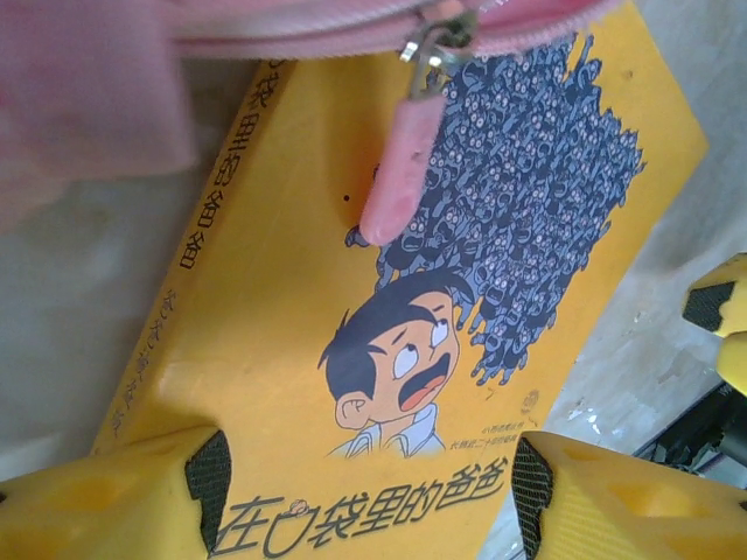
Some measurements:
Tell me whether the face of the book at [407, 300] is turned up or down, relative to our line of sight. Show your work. Normal (right, down, forward): [0.54, 0.35, -0.77]
Result: Down.
